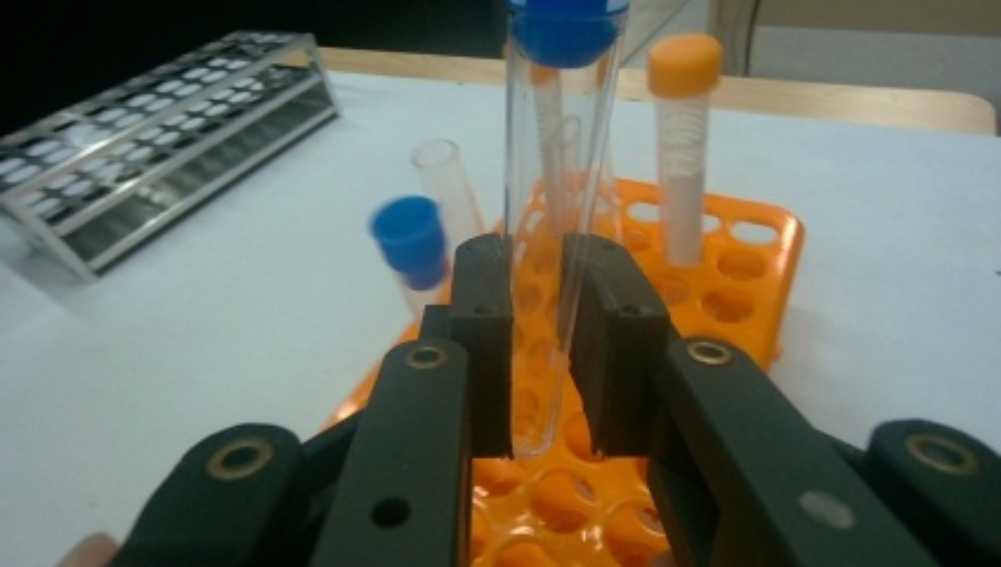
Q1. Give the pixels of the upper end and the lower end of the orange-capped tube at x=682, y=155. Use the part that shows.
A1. x=684, y=34 and x=679, y=265

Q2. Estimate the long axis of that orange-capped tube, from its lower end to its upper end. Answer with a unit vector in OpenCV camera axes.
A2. [-0.23, -0.66, -0.71]

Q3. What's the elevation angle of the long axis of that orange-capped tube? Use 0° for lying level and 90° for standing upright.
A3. 85°

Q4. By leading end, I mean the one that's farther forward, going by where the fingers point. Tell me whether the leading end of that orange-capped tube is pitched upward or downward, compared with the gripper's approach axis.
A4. down

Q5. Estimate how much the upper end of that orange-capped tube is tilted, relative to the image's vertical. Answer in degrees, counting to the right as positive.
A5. 1

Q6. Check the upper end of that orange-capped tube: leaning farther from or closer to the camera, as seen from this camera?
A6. closer

